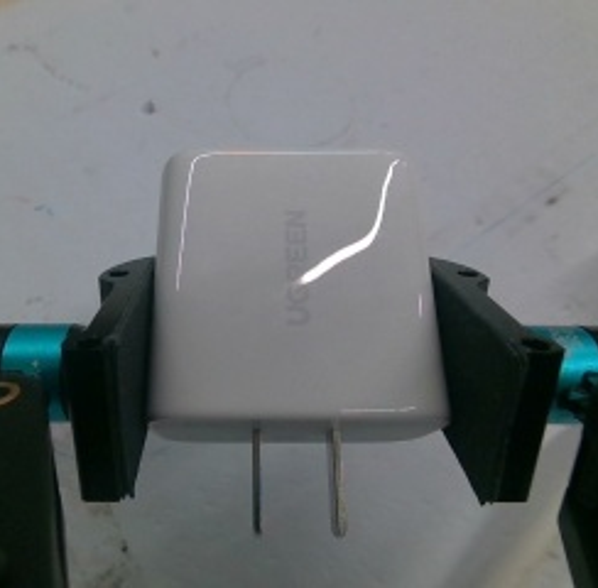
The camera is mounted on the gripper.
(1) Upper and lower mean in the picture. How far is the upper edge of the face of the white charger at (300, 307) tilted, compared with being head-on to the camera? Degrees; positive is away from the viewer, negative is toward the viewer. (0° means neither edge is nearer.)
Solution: 19
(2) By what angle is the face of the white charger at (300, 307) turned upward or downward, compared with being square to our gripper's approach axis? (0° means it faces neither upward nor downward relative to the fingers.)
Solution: 38° upward
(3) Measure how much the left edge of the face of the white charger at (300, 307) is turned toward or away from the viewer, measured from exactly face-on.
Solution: 5° toward the viewer
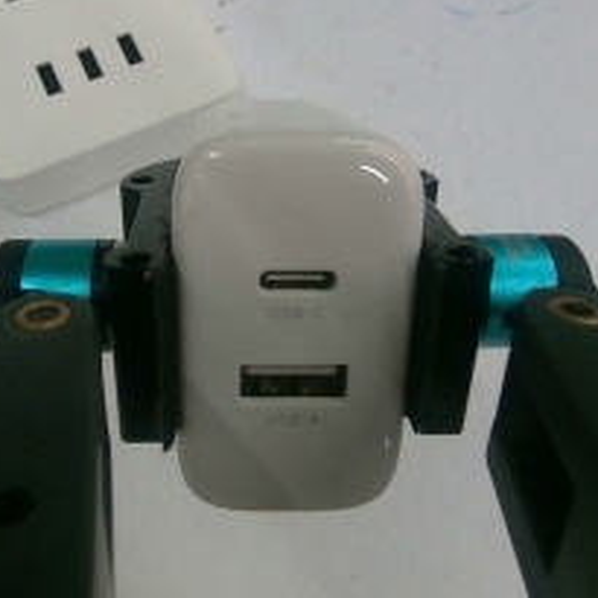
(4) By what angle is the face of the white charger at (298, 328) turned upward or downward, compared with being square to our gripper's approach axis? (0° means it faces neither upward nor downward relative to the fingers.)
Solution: 3° upward
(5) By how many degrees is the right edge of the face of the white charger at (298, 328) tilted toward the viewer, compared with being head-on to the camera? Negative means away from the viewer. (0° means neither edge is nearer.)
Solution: -7
